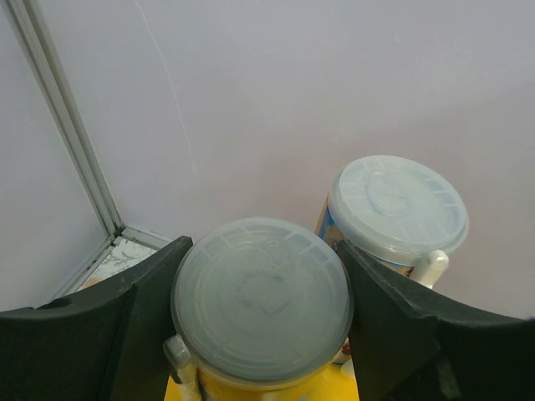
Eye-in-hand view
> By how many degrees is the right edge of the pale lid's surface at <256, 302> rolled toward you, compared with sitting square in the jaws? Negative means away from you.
-3
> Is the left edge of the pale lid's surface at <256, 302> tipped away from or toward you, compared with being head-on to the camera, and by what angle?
Toward by 2°
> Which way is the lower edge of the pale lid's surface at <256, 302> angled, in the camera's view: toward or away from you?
Toward
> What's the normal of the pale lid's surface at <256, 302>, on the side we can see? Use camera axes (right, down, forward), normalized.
[0.05, -0.69, -0.72]
